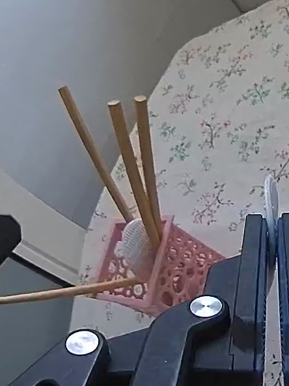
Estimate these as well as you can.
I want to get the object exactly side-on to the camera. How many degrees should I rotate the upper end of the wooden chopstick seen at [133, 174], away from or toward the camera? Turn it away from the camera by 32°.
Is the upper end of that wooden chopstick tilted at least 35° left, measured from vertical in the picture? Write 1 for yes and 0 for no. 0
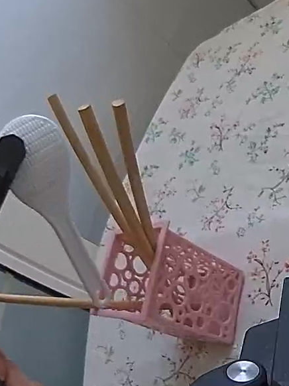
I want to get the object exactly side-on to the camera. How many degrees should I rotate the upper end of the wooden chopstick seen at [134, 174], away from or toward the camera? Turn it away from the camera by 32°.
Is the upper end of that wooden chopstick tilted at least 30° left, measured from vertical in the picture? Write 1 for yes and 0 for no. 0
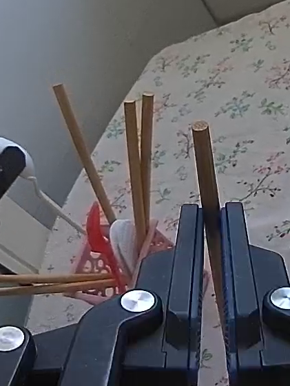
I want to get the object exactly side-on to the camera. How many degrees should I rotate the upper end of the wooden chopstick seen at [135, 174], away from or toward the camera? Turn it away from the camera by 28°.
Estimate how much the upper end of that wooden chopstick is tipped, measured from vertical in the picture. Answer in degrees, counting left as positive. 5
